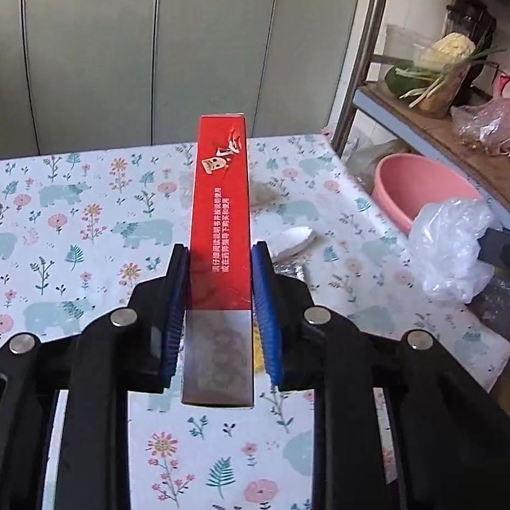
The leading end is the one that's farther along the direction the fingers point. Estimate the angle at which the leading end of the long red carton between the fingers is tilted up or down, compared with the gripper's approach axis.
up by 33°

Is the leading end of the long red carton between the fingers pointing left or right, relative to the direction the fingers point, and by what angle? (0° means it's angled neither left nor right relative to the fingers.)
right by 1°

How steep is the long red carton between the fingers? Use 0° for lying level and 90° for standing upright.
13°

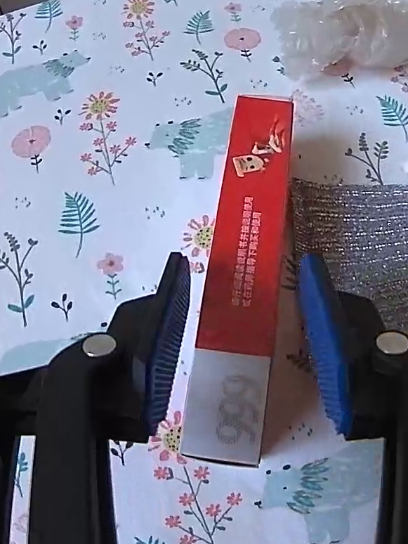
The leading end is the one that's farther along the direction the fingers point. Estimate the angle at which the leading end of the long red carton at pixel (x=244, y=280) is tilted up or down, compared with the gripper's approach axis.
up by 38°

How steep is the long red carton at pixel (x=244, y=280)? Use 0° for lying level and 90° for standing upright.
1°

